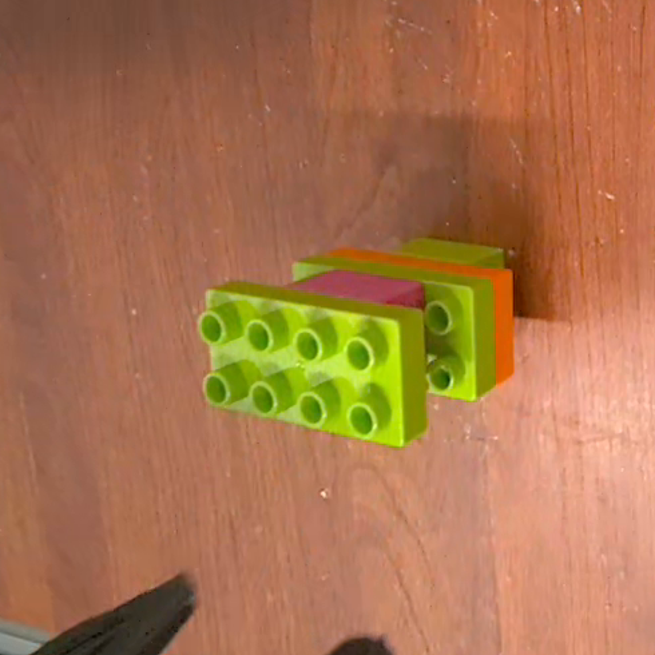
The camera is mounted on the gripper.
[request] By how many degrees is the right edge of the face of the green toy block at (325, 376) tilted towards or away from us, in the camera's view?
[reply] towards by 45 degrees
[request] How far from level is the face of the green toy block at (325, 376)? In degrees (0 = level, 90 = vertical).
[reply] 2 degrees
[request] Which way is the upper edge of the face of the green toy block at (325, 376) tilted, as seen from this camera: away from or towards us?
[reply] towards
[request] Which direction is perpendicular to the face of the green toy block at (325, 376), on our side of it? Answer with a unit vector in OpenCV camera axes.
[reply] [-0.67, 0.30, -0.68]
